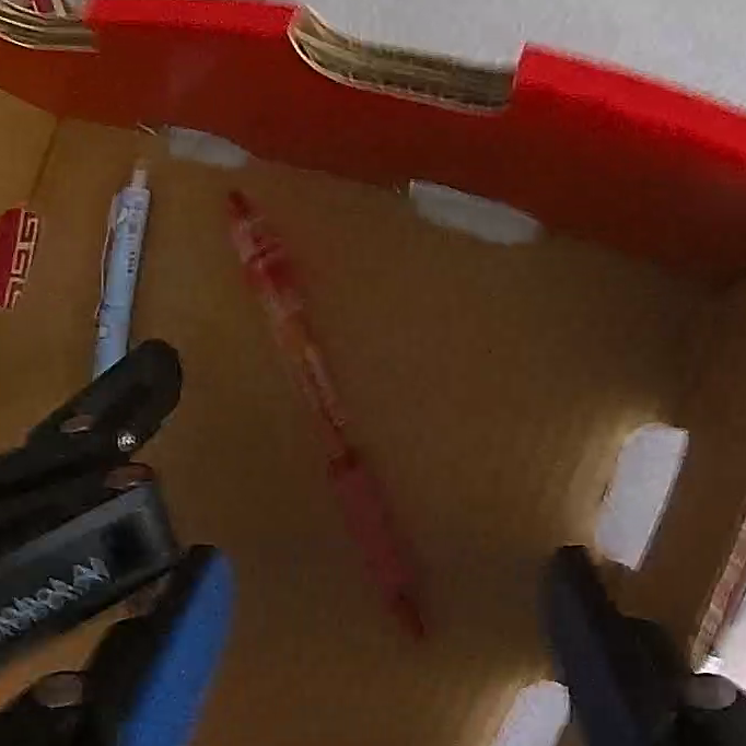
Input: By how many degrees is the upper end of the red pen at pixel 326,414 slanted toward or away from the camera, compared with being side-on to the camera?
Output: 8 degrees away.
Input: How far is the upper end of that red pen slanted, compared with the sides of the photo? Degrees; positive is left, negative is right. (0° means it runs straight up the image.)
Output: 22
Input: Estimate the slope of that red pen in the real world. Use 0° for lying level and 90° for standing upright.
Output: 0 degrees.
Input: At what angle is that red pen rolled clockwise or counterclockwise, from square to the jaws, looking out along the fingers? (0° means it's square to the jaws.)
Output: 25 degrees counterclockwise.
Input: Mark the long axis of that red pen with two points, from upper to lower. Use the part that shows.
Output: 237,190 and 421,637
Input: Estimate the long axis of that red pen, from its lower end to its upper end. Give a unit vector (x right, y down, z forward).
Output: [-0.39, -0.91, 0.15]
